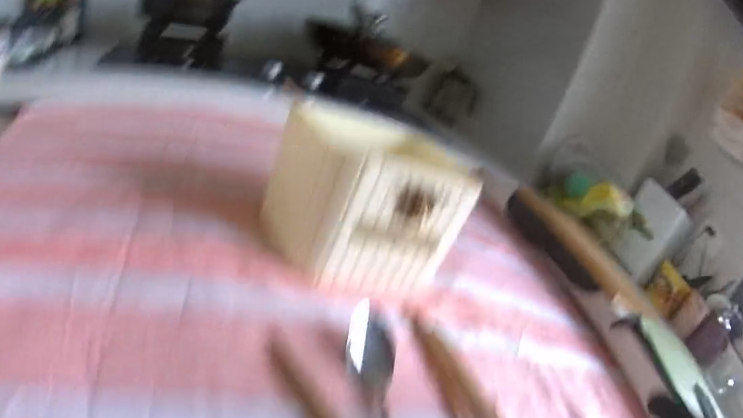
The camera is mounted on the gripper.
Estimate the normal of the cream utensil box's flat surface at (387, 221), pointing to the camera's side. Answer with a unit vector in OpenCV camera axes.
x=0.42, y=0.52, z=-0.74
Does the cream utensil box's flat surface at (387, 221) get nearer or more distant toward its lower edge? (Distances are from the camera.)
more distant
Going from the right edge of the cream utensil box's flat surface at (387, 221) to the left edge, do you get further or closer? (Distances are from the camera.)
closer
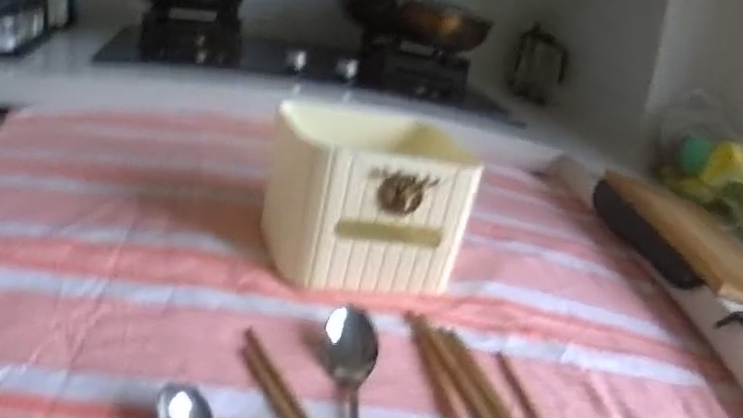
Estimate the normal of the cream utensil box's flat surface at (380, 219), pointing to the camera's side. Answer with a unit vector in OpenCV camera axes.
x=0.31, y=0.44, z=-0.85
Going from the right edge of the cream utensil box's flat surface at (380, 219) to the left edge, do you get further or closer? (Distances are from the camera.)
closer
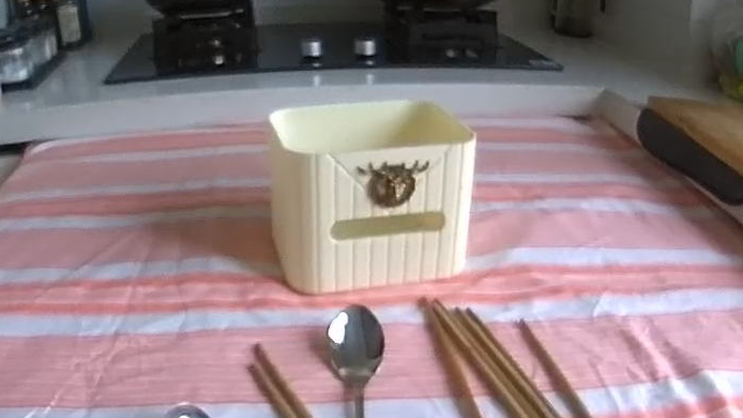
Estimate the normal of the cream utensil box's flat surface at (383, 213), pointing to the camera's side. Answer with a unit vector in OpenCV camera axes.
x=0.27, y=0.42, z=-0.87
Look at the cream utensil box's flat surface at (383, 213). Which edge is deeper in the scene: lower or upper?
lower
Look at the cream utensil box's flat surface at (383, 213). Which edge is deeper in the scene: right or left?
right
